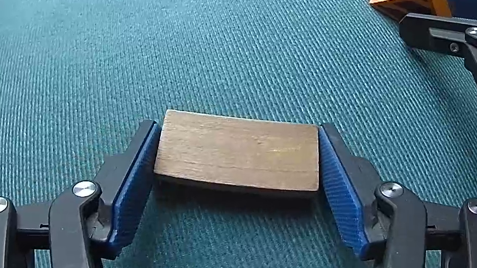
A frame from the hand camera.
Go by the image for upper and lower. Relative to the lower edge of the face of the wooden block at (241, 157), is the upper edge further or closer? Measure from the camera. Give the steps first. Normal (right, down, forward): x=0.01, y=-0.39, z=-0.92
Result: Further
